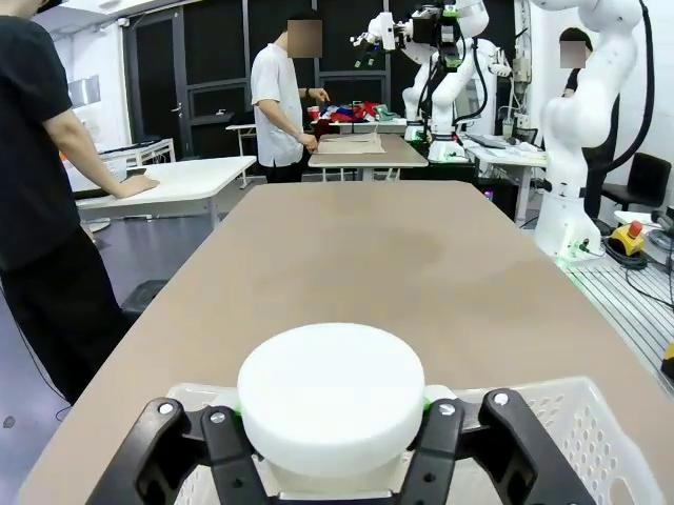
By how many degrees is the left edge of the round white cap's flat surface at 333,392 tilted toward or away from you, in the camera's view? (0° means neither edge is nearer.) 2° away from me
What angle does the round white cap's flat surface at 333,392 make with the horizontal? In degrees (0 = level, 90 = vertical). 0°
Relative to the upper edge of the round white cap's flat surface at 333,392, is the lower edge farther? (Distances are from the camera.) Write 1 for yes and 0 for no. 0
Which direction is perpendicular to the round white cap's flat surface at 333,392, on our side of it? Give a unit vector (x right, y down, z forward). [-0.02, -0.91, -0.41]
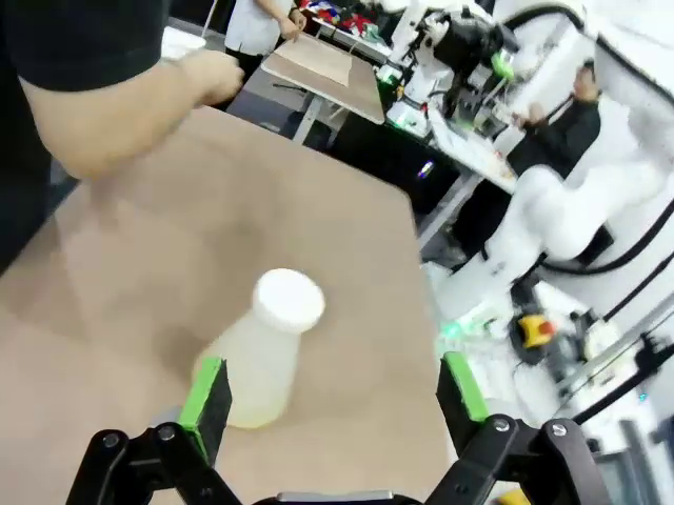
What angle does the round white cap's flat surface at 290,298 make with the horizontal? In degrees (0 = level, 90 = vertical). 4°
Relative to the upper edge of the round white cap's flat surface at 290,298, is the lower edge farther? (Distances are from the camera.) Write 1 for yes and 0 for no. 0
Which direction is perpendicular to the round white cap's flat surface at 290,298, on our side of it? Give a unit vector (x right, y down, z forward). [0.39, -0.72, -0.57]
